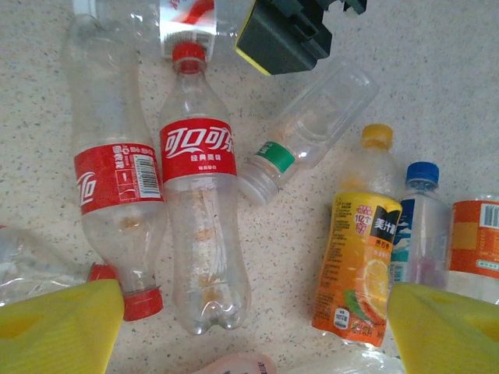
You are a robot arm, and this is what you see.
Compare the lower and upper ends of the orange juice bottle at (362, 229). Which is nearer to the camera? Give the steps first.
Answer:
Ends: lower (343, 338); upper (380, 124)
Axis, upper to lower (right, down, forward): x=-0.29, y=0.89, z=-0.34
Result: Lower
